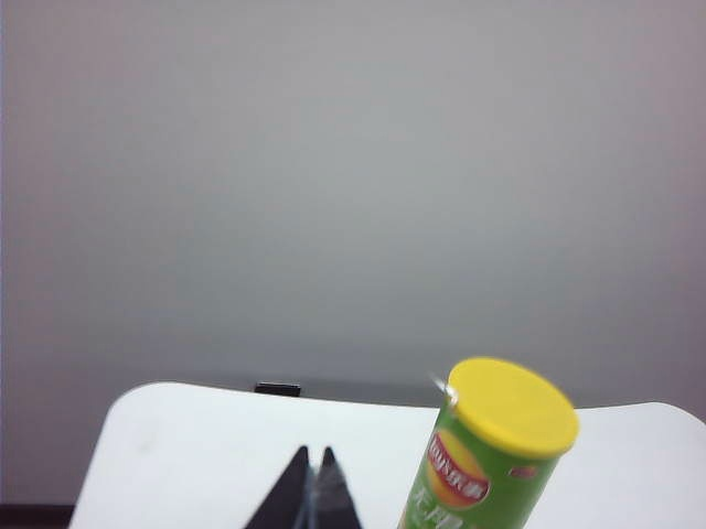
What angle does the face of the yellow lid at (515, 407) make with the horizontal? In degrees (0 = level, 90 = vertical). 2 degrees
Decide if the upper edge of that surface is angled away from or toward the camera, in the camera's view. away
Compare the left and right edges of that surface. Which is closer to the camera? left
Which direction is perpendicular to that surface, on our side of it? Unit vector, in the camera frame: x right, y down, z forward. x=0.18, y=-0.89, z=-0.43
